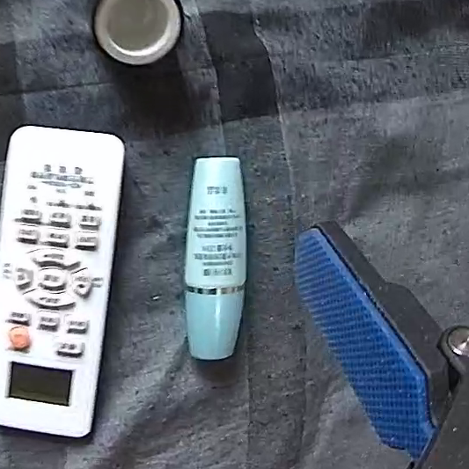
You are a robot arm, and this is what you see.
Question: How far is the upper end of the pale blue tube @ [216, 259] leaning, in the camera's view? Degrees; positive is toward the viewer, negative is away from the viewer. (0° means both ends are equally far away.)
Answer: 6

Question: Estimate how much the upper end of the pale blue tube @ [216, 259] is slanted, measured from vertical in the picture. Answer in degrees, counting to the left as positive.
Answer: -2

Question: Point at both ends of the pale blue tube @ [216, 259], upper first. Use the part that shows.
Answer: [217, 156] and [211, 362]

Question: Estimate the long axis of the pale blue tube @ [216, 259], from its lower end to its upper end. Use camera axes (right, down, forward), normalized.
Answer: x=0.00, y=-1.00, z=-0.06

